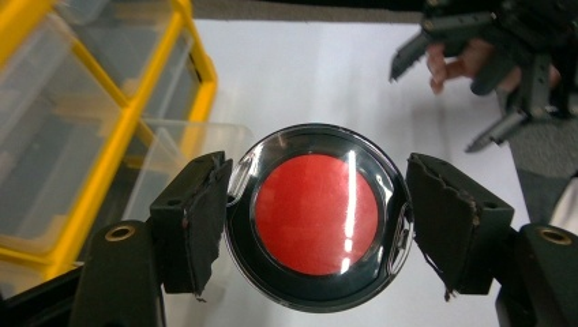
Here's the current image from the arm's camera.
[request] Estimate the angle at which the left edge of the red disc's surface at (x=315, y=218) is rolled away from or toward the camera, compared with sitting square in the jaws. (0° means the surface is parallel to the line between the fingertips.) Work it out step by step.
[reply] Normal (right, down, forward): x=-0.01, y=-0.38, z=-0.92
Line between the fingertips: x=1.00, y=0.00, z=0.00
Result: 1 degree away
